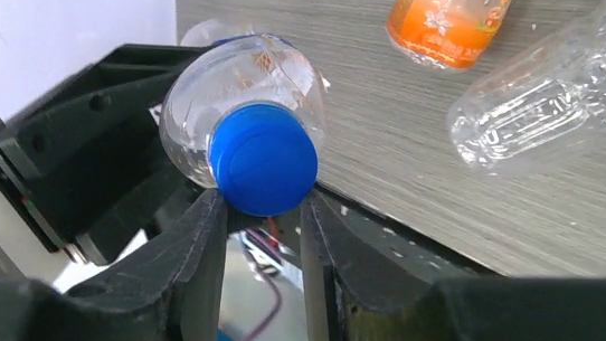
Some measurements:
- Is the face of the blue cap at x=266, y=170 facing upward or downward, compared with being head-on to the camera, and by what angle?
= 16 deg downward
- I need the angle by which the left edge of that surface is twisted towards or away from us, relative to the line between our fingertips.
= 5 deg towards us
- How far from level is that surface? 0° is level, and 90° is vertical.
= 59 deg
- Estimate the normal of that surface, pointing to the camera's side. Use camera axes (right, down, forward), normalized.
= [0.16, 0.28, -0.95]
